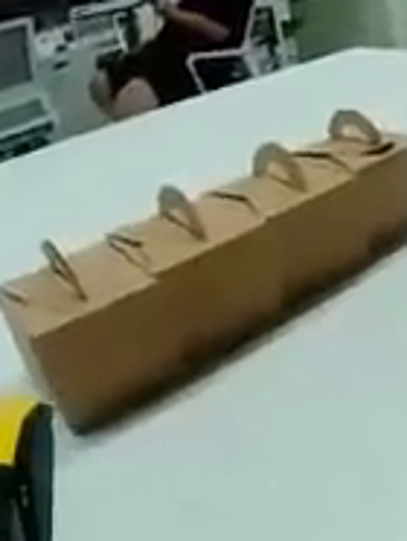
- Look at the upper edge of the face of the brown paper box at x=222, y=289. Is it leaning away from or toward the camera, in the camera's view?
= toward
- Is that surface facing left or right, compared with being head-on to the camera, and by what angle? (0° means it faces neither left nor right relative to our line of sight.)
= 38 degrees right
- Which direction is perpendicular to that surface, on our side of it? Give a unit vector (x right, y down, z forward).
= x=0.56, y=0.27, z=-0.78
